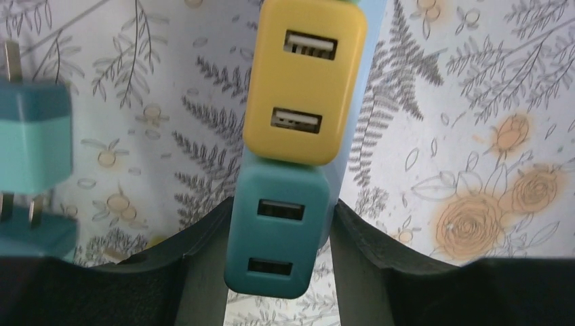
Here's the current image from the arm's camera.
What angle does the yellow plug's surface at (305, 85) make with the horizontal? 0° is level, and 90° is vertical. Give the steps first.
Normal (right, down, forward): x=0.01, y=0.31, z=-0.95
Up: x=0.06, y=0.26, z=-0.96
Result: 4 degrees
